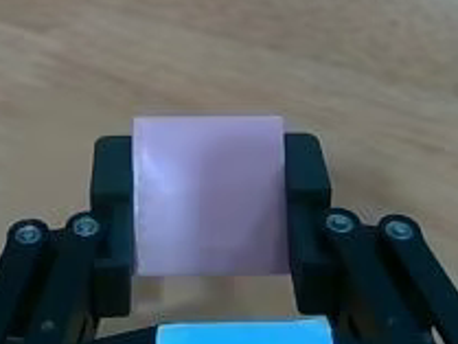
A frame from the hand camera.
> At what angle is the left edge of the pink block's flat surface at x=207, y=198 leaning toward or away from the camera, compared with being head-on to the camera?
Toward by 1 degree
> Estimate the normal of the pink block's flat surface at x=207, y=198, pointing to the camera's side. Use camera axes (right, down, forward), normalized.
x=0.04, y=-0.01, z=-1.00
